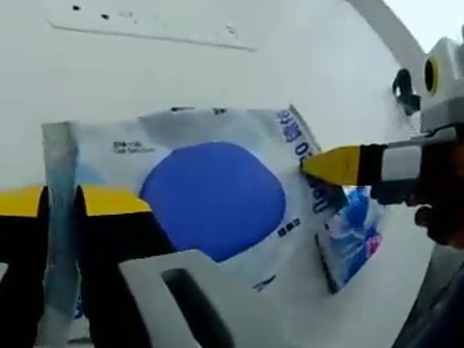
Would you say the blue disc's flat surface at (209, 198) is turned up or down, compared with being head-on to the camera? Up.
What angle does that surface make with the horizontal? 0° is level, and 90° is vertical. 5 degrees.
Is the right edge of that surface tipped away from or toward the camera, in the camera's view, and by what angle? 36 degrees away from the camera.
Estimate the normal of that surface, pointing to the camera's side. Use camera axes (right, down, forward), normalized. [0.61, -0.34, -0.72]
